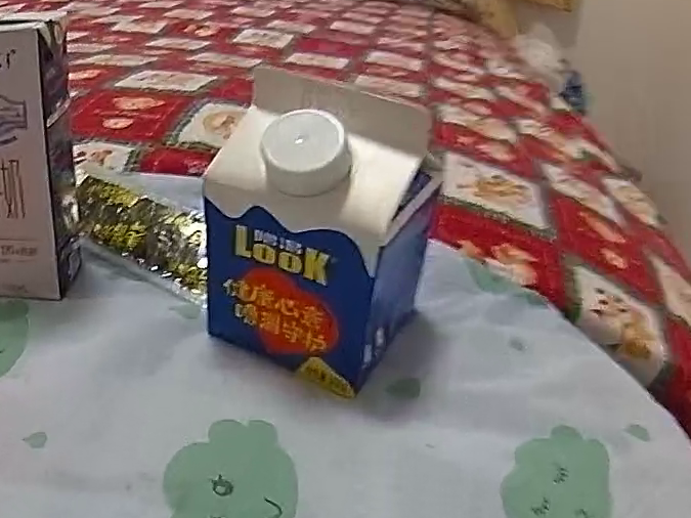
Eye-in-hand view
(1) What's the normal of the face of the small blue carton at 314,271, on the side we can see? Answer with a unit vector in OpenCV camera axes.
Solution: [-0.41, 0.43, -0.80]
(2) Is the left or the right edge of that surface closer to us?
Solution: right
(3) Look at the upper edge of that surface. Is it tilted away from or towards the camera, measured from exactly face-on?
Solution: towards
